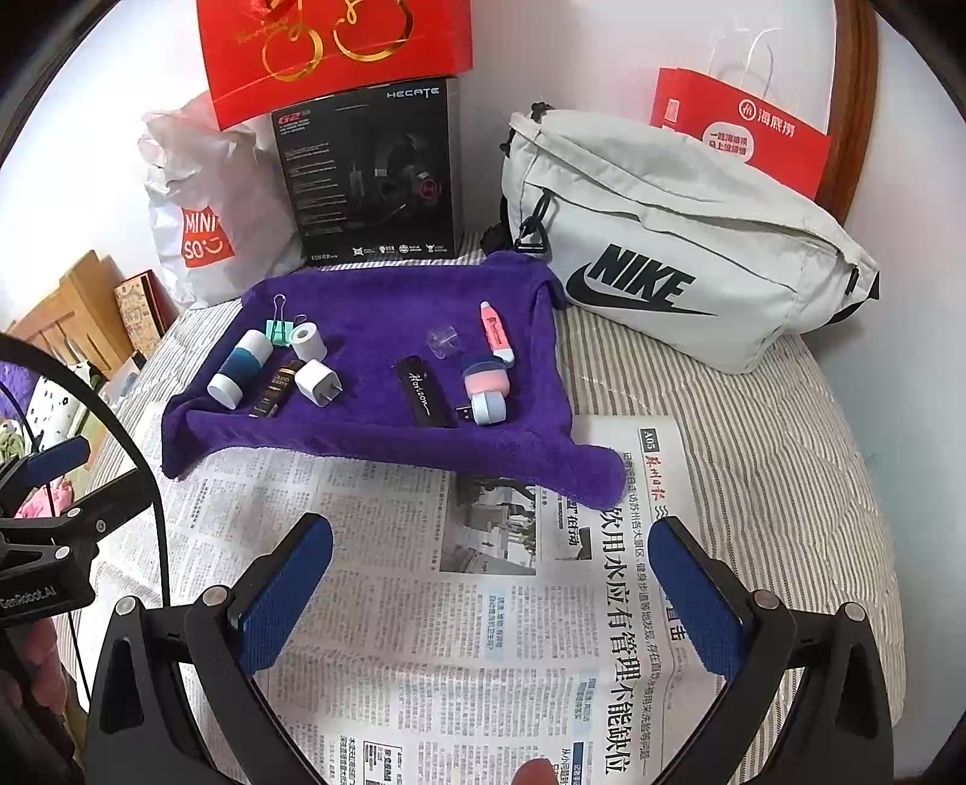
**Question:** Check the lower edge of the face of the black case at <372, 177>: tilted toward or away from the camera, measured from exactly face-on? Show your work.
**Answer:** Normal (right, down, forward): (-0.06, 0.77, -0.64)
Result: away from the camera

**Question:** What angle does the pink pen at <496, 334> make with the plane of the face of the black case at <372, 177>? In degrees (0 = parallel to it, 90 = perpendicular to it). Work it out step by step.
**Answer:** Ends: upper <483, 301>; lower <509, 367>
Axis, lower to upper (right, down, forward): (-0.23, -0.73, 0.64)
Other normal: (-0.06, 0.77, -0.64)
Result: 73 deg

